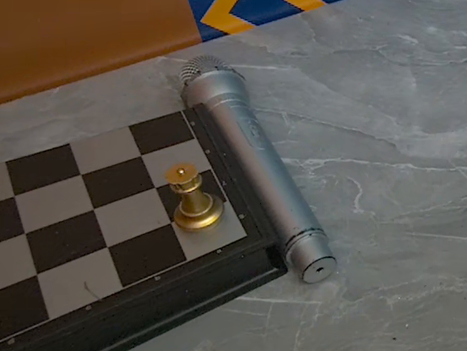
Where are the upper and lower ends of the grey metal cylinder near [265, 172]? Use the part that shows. [198, 56] and [326, 277]
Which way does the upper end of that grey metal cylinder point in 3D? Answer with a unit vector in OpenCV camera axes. x=-0.33, y=-0.67, z=0.66
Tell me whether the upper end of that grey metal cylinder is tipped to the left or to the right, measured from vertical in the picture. Left
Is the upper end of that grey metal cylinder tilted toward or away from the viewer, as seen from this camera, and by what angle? 42° away
